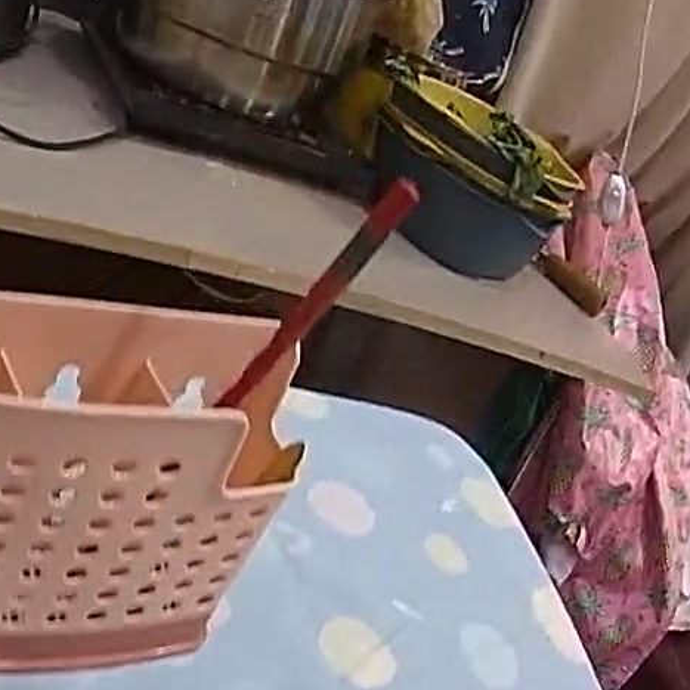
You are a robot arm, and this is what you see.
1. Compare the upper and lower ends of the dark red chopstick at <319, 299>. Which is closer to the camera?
upper
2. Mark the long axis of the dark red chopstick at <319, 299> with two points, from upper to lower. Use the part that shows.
<413, 182> and <219, 413>
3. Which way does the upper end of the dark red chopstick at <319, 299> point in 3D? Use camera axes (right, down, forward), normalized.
(0.65, -0.68, -0.33)
